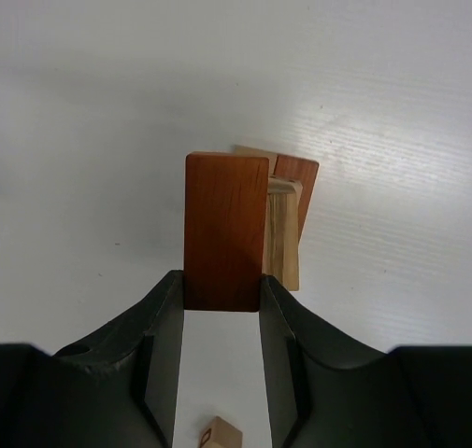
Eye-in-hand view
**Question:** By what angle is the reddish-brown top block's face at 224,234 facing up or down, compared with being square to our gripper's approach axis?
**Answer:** up by 35 degrees

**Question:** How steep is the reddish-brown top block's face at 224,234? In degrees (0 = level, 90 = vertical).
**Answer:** 6 degrees

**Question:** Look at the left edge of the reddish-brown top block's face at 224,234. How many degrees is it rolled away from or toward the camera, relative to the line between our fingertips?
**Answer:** away from the camera by 1 degree

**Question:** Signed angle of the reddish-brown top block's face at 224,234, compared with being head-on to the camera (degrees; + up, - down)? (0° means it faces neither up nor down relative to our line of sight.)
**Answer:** -15

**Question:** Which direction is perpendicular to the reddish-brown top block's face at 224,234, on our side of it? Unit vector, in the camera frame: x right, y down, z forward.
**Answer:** x=0.02, y=0.23, z=-0.97

